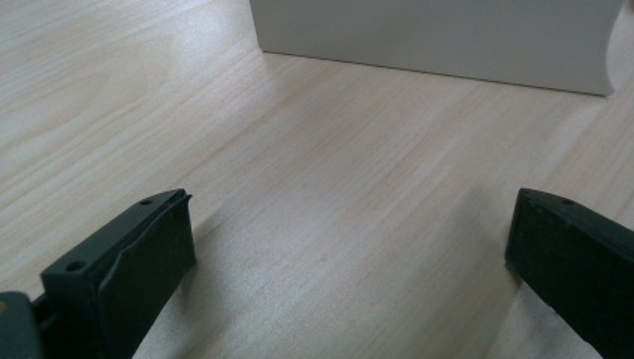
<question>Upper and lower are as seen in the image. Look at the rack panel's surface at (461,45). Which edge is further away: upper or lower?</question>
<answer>The lower edge.</answer>
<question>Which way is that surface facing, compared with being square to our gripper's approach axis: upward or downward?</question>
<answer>Downward.</answer>
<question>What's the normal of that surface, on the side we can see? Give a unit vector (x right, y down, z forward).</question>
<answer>(-0.19, 0.83, -0.52)</answer>
